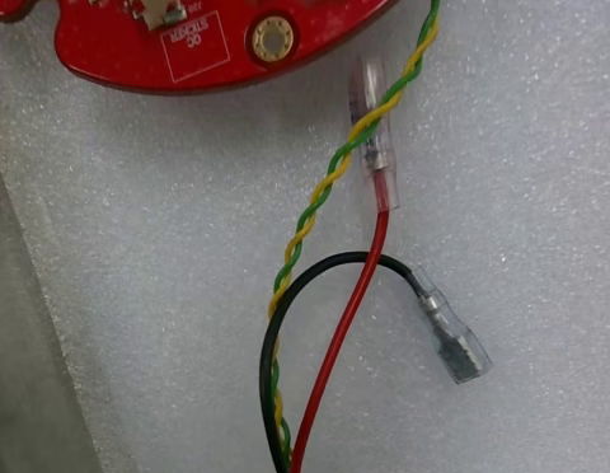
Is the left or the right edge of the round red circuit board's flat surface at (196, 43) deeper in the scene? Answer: left
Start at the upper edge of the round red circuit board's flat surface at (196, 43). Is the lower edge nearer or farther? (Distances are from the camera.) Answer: nearer
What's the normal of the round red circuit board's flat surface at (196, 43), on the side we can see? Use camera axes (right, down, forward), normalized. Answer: [-0.14, -0.11, -0.98]
